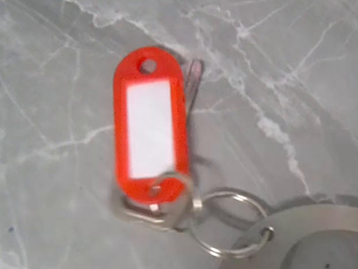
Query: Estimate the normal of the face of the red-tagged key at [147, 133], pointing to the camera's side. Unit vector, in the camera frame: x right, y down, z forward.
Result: (-0.19, -0.42, -0.88)
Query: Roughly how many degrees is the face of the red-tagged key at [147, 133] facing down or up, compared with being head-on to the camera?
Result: 26 degrees up
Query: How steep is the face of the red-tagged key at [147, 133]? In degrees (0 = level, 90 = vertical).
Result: 2 degrees
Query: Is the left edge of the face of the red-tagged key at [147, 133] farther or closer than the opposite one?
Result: farther
